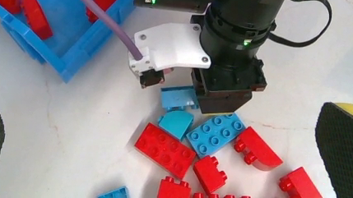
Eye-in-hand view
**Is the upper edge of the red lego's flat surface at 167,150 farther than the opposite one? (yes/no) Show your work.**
Normal (right, down, forward): [0.01, -0.31, -0.95]
Result: yes

